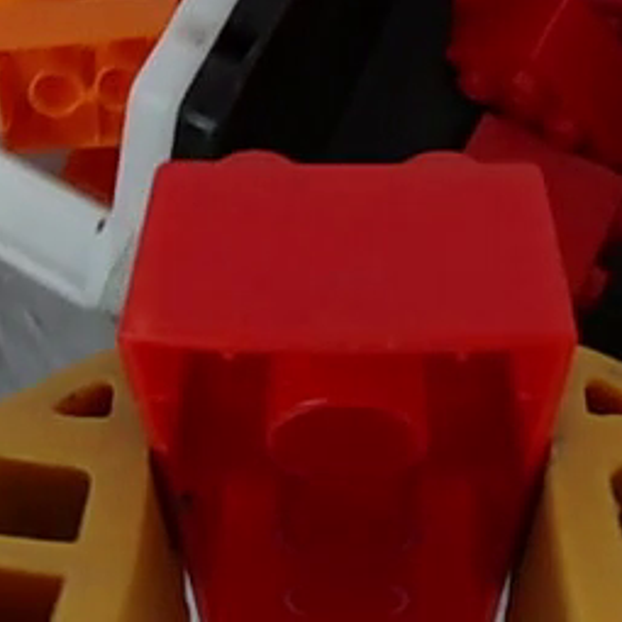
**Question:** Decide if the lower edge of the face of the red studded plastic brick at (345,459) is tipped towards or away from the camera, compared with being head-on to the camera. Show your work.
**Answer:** Normal (right, down, forward): (-0.03, 0.64, -0.77)
Result: Away

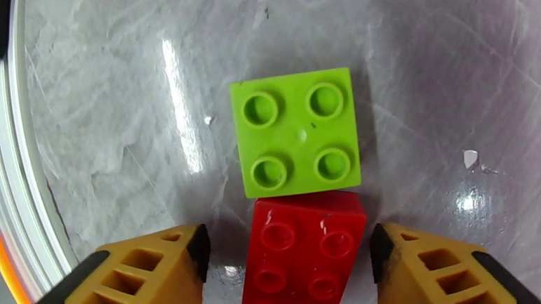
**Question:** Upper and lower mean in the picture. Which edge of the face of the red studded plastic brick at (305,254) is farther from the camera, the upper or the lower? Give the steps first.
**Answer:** Normal (right, down, forward): (-0.11, 0.16, -0.98)
Result: Lower

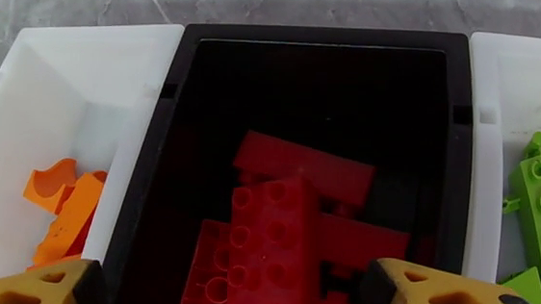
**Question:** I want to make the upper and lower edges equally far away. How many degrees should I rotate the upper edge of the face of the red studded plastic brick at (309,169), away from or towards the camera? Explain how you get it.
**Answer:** Normal (right, down, forward): (-0.19, -0.38, -0.90)
Result: Turn it towards the camera by 20 deg

